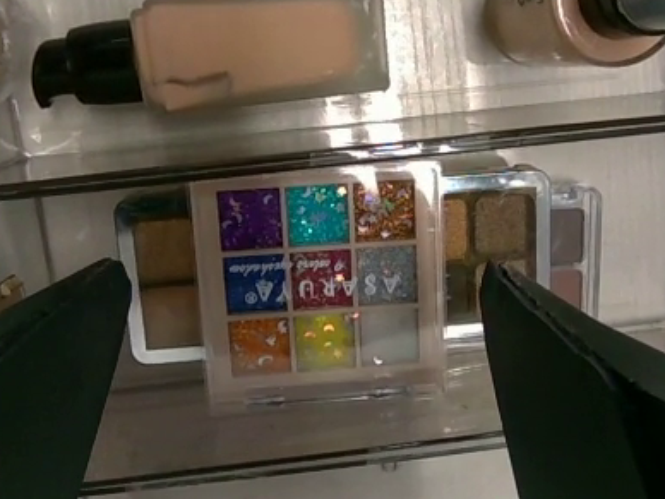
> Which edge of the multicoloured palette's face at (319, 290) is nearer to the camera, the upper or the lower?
the upper edge
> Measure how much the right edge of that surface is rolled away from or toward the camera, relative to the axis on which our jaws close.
away from the camera by 3°
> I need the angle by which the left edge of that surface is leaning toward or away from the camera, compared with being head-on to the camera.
toward the camera by 2°
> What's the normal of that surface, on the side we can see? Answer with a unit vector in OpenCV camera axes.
(0.05, 0.24, -0.97)
